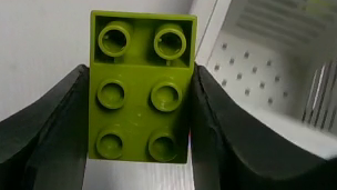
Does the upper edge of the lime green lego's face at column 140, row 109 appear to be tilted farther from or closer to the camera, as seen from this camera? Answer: closer
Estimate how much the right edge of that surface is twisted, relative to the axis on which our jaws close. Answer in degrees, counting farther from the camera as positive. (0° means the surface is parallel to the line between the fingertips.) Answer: 2
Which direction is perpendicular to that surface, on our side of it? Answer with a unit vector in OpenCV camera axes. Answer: x=0.05, y=0.22, z=-0.97
